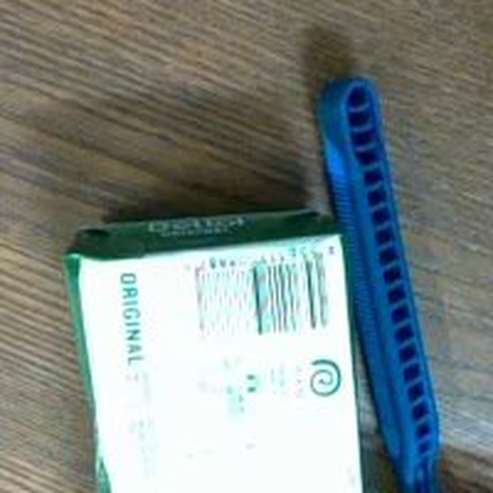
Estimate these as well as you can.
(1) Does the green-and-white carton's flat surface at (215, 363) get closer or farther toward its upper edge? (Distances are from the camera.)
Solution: closer
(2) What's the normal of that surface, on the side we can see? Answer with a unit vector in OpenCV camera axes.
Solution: x=0.14, y=0.23, z=-0.96
